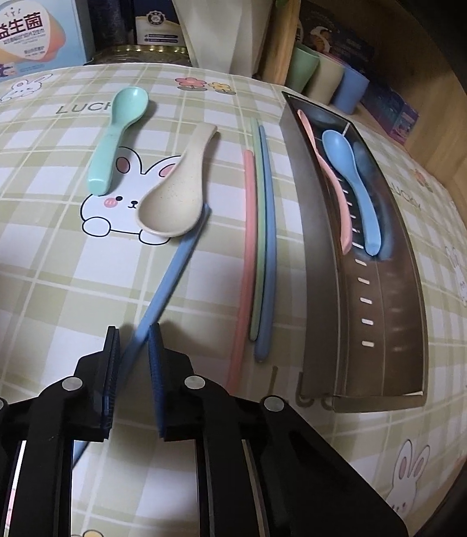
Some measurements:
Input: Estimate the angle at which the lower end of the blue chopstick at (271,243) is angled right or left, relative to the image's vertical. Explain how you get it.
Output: Ends: lower (260,362); upper (261,125)
Result: 0 degrees
